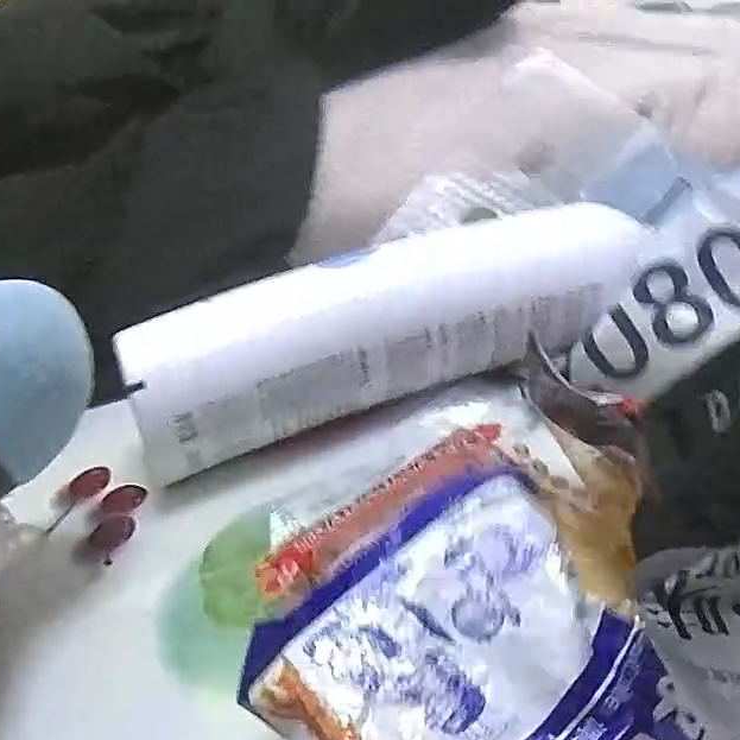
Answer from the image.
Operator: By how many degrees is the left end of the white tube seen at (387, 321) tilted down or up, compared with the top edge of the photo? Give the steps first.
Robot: Ends: left (132, 420); right (653, 251)
Result: 18 degrees down
